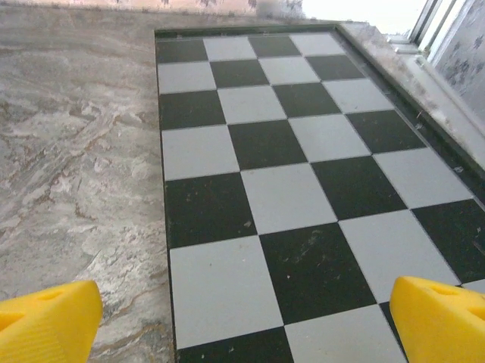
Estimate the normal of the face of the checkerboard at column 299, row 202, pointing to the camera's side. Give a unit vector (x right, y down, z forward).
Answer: x=0.05, y=-0.64, z=-0.77
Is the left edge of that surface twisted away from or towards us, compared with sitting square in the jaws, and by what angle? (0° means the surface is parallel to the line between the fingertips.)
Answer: 4 degrees towards.
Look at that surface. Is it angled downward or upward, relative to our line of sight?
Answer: Up.
